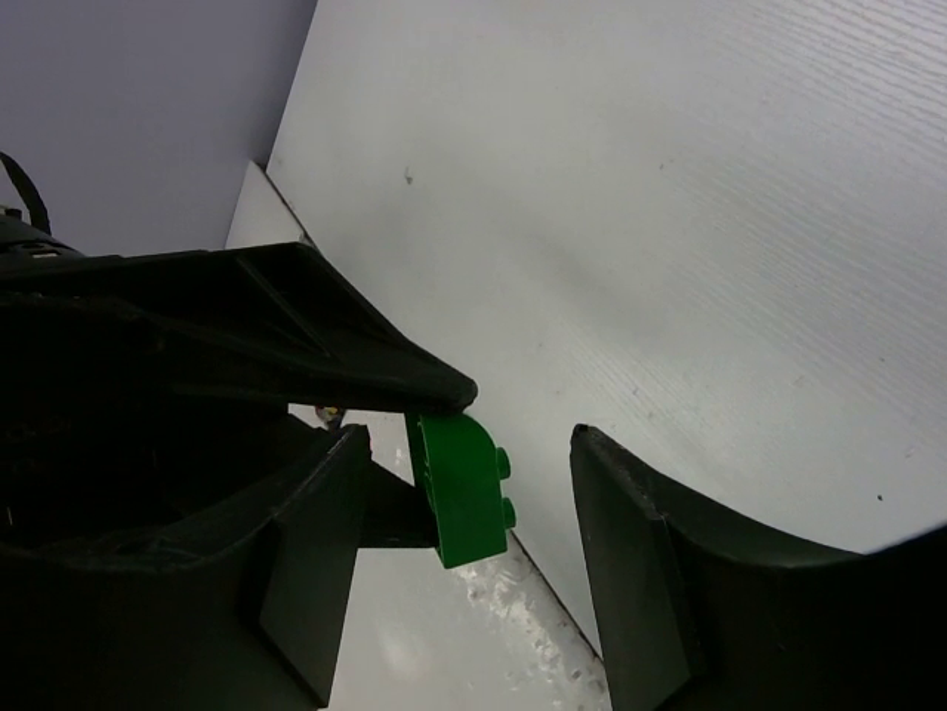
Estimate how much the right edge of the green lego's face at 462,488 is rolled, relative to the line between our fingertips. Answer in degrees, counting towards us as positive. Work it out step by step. Normal (right, down, forward): (0.23, 0.12, -0.97)
Line between the fingertips: (1.00, -0.01, -0.01)
Result: -14
